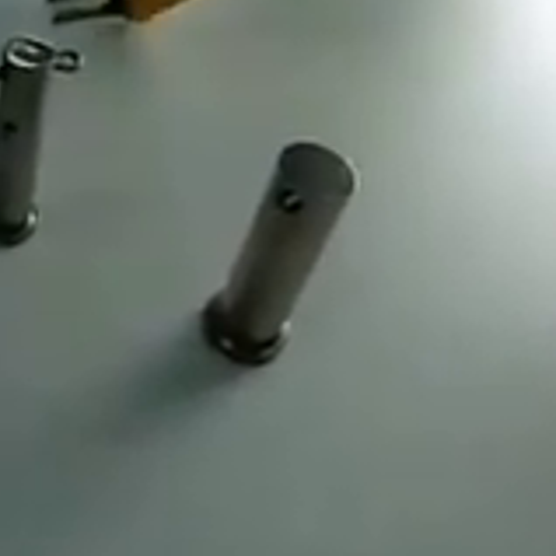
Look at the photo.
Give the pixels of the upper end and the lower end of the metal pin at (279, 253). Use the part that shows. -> (329, 149) and (228, 356)
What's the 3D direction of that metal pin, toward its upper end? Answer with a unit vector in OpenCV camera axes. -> x=0.33, y=-0.65, z=-0.68
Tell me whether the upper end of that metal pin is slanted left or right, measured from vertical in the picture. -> Right
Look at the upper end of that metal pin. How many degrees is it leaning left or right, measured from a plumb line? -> 0°
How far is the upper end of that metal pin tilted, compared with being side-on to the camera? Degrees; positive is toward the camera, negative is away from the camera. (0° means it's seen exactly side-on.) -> 43
